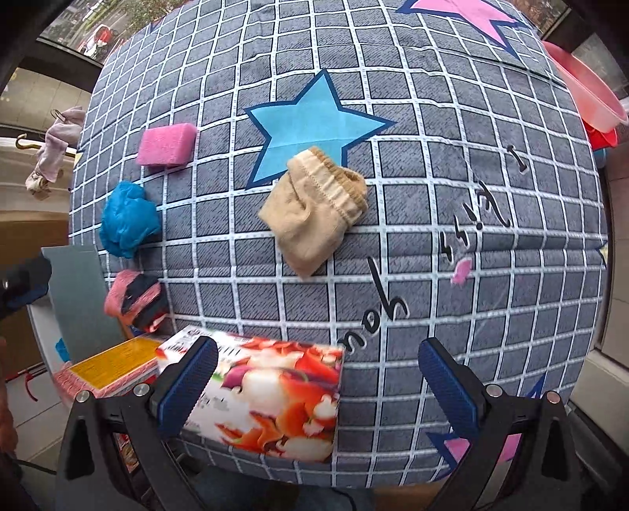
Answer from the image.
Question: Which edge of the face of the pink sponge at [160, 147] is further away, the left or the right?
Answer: The left edge.

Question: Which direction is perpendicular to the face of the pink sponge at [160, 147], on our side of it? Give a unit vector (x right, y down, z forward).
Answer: x=-0.15, y=0.11, z=-0.98

